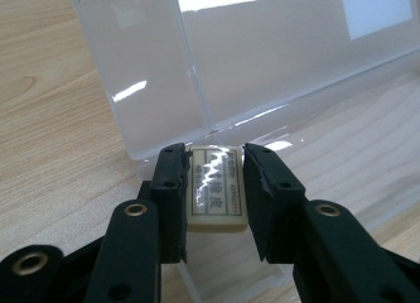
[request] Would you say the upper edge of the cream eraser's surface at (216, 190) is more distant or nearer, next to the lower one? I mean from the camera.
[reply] more distant
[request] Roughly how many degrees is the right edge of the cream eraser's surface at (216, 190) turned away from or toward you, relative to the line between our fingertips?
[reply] away by 2°
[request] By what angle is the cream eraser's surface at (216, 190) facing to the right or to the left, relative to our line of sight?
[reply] right by 8°
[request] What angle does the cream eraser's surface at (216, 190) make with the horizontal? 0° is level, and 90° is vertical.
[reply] 4°
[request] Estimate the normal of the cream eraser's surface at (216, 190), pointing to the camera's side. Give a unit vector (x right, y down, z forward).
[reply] (0.10, -0.58, -0.81)
